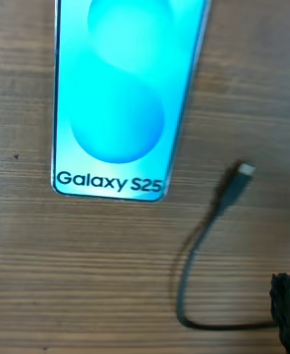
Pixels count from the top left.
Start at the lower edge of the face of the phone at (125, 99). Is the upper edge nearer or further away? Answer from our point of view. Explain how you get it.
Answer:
Normal (right, down, forward): [0.08, 0.49, -0.87]
Result: Nearer.
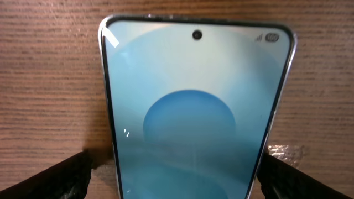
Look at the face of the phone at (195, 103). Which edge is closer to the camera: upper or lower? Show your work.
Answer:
Normal (right, down, forward): [0.01, 0.36, -0.93]
Result: The upper edge.
